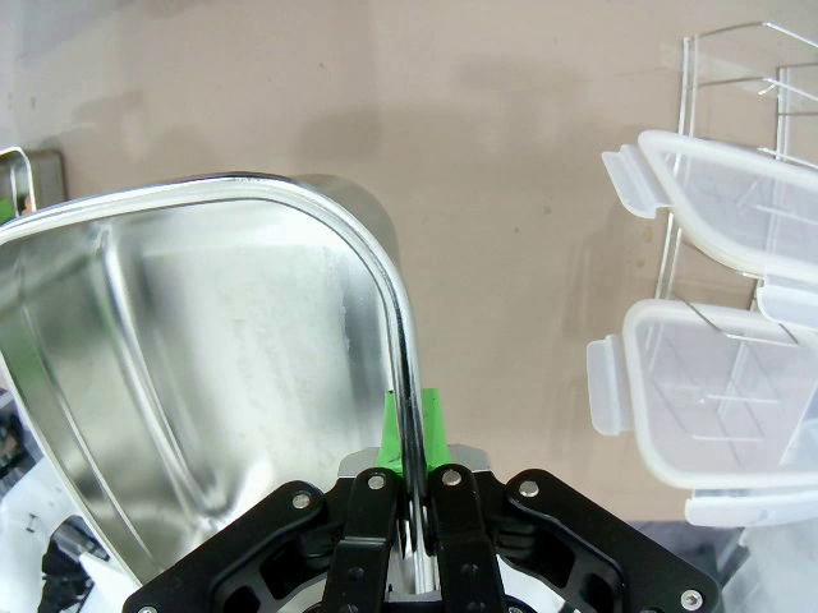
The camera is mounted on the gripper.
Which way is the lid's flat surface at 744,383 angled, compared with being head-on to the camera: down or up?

down

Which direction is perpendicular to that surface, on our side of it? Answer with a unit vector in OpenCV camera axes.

x=-0.17, y=0.36, z=-0.92

